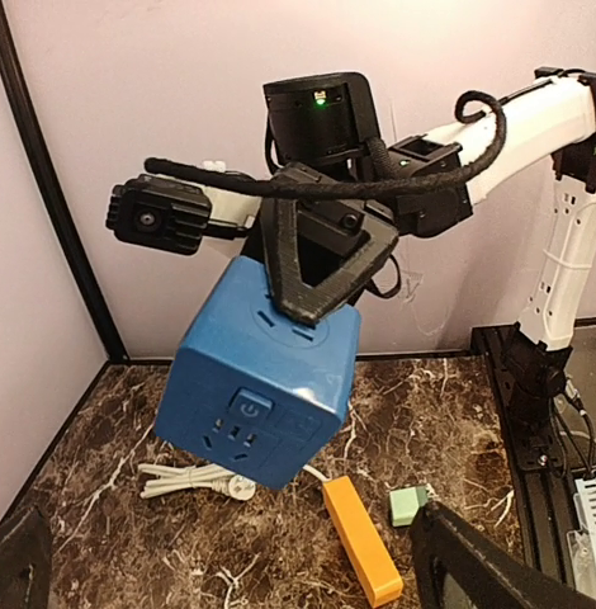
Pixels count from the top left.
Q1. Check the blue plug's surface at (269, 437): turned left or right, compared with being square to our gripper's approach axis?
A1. Left

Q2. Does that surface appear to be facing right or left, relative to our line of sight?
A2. Left

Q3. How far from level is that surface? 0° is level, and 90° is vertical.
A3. 90 degrees

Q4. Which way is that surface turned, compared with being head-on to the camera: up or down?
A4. Down

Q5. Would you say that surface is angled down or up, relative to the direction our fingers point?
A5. Down

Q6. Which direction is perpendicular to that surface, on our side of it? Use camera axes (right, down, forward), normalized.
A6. (-0.19, 0.54, -0.82)

